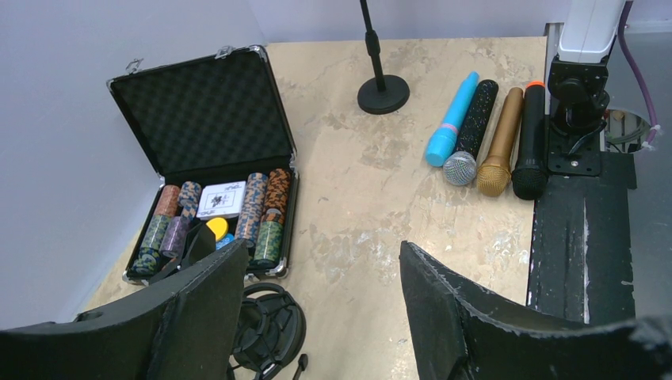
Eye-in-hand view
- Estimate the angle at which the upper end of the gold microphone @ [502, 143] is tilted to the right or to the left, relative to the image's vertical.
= 15 degrees to the right
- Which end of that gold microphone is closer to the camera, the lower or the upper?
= the lower end
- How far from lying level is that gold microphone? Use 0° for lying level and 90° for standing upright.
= 5 degrees
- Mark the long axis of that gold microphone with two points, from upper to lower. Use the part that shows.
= [517, 87] and [488, 195]
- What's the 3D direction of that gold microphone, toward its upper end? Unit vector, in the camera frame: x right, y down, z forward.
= (0.43, -0.75, 0.50)
